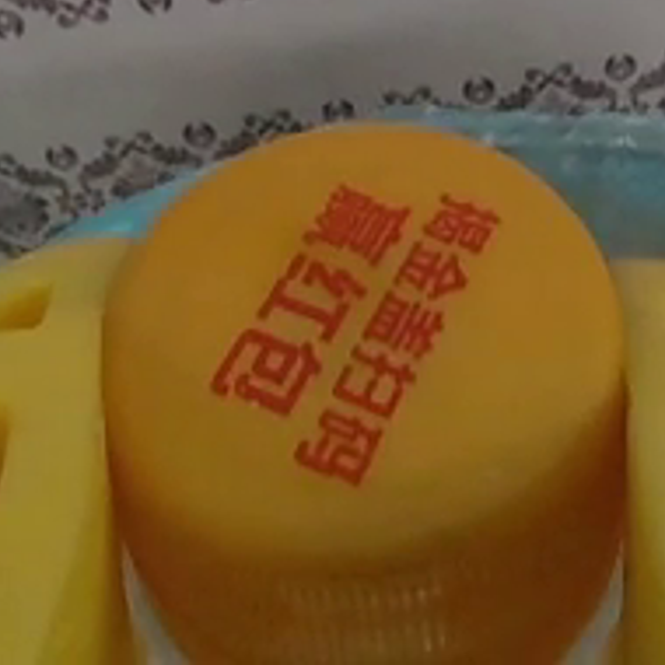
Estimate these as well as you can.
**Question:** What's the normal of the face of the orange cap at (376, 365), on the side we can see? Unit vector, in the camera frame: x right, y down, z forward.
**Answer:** (-0.02, -0.54, -0.84)

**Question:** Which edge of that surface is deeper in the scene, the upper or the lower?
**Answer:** The upper edge

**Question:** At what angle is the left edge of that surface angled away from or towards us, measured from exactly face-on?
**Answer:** 0 degrees

